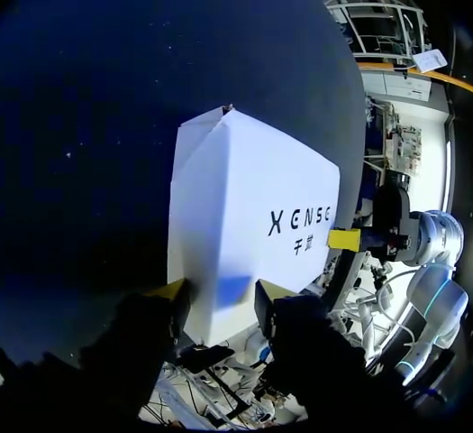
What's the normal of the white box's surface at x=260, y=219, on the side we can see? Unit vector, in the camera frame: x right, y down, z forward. [0.70, 0.23, -0.68]
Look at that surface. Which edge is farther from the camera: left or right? Right
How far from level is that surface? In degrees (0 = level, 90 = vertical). 2°
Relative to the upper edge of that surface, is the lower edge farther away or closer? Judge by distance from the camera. Farther away
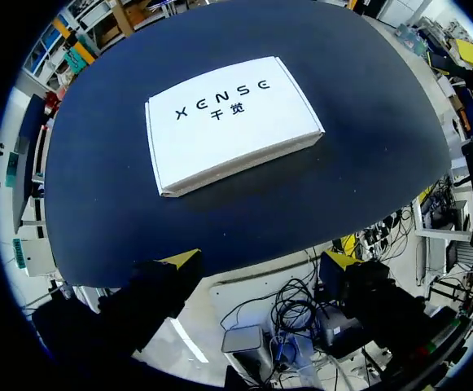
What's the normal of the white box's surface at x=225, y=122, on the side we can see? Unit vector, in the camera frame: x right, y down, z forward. [-0.11, -0.08, -0.99]
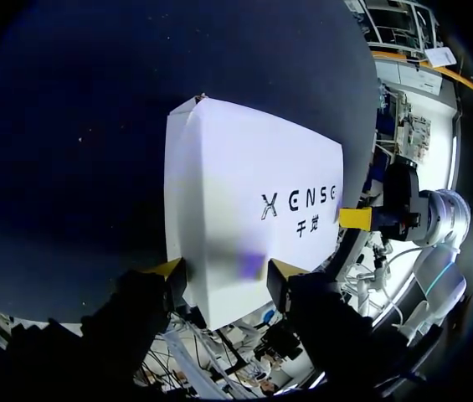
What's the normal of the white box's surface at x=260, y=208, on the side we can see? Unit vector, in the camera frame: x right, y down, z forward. [0.61, 0.16, -0.77]
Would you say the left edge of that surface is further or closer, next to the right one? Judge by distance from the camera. Closer
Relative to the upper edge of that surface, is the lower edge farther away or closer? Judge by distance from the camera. Farther away
